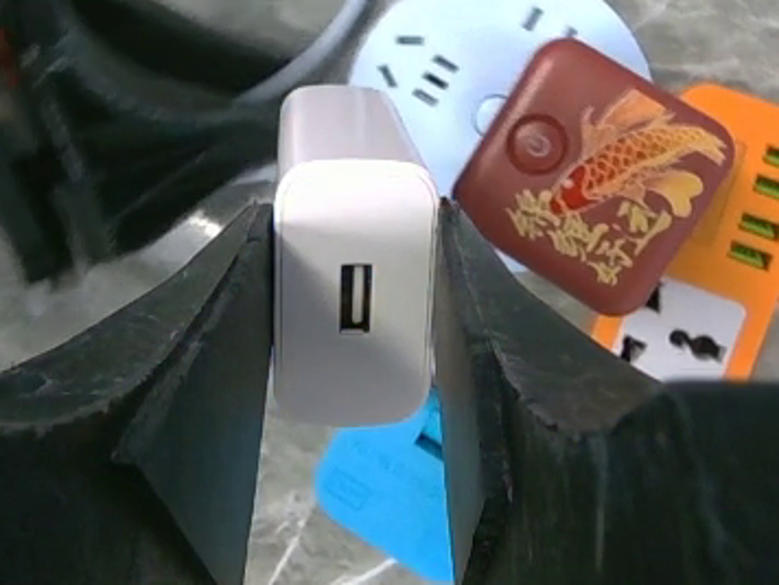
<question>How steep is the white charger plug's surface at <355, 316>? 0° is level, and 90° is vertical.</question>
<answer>19°</answer>
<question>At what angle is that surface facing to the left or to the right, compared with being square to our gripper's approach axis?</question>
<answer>6° to the right</answer>
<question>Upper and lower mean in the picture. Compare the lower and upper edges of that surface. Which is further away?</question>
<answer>The lower edge</answer>
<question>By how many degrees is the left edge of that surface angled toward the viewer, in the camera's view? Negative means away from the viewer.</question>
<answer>3</answer>
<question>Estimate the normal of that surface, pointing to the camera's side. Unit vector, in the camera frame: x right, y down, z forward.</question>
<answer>(0.08, 0.42, -0.91)</answer>
